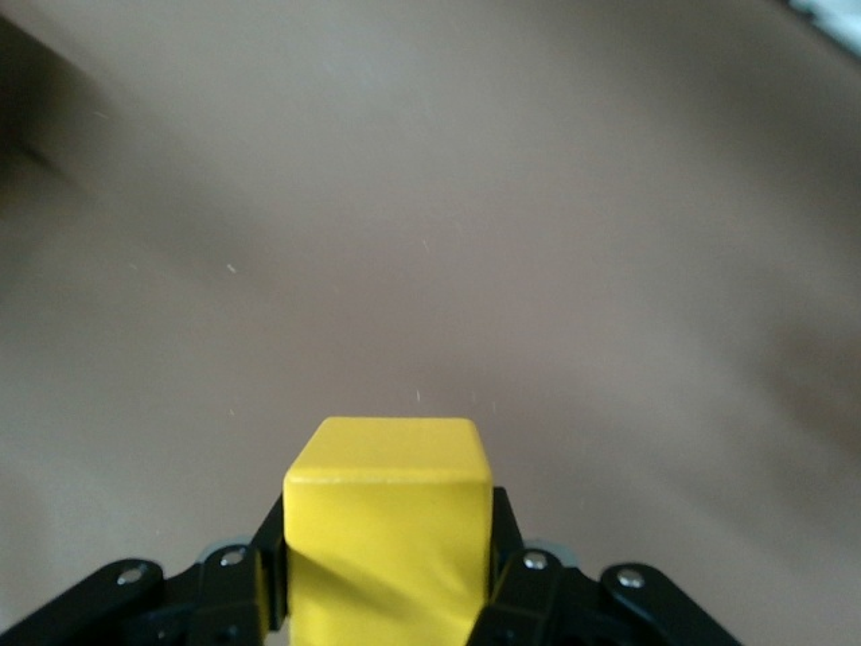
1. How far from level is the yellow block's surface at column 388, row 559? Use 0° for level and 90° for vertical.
6°.
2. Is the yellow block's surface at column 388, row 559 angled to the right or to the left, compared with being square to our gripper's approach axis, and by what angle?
1° left.
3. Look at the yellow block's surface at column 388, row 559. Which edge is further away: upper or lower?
Lower.
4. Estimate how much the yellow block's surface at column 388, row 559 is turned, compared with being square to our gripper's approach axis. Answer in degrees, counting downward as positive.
0
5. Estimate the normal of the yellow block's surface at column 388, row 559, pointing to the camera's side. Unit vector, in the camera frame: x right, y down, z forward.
(-0.02, 0.11, -0.99)
